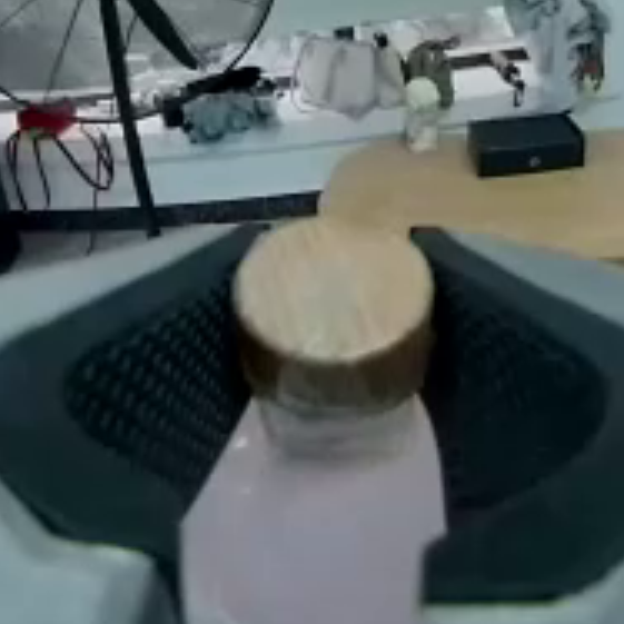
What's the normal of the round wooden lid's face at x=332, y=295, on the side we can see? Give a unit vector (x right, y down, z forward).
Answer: (-0.08, -0.44, -0.90)
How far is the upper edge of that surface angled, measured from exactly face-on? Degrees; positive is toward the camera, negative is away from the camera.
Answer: -28
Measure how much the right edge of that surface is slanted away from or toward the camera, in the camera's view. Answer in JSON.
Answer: {"direction": "toward", "degrees": 3}
